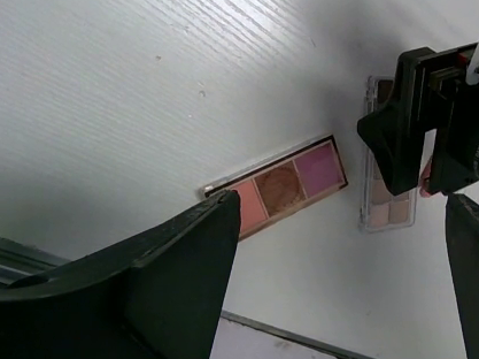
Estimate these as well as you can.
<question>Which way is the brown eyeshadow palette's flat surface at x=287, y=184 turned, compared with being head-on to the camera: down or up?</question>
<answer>Down</answer>
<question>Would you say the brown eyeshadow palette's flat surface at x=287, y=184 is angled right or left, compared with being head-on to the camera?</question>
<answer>Right</answer>
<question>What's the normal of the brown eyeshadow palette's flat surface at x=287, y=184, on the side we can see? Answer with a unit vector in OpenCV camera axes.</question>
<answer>x=0.26, y=0.24, z=-0.94</answer>
